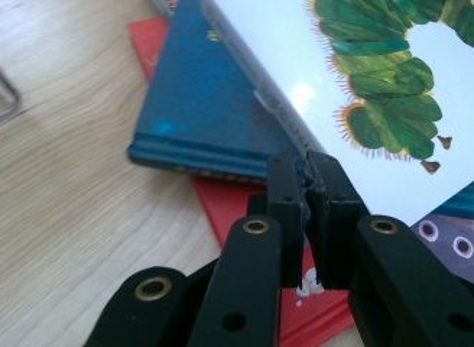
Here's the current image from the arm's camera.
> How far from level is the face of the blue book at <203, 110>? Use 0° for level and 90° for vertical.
1 degree
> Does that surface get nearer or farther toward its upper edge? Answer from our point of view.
farther
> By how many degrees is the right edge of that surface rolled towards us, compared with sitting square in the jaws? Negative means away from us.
-9
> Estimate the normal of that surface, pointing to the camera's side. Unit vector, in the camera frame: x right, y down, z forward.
[0.06, -0.41, -0.91]
